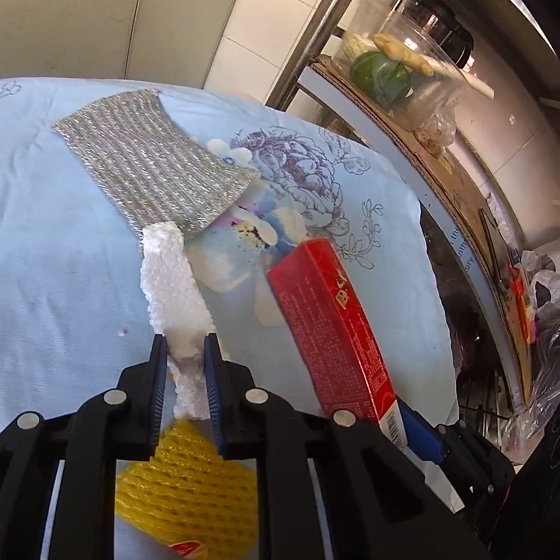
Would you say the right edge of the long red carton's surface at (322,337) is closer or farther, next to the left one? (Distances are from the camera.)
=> closer
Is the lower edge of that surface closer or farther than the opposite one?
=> farther
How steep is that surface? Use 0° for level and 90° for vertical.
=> 87 deg
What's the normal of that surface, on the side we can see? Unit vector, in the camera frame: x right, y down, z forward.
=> [-0.71, 0.23, -0.67]
